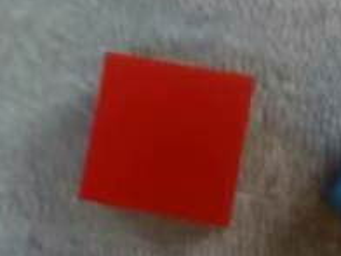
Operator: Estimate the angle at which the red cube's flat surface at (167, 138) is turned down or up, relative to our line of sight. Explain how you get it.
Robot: Normal (right, down, forward): (-0.05, -0.08, -1.00)
Result: 4 deg up
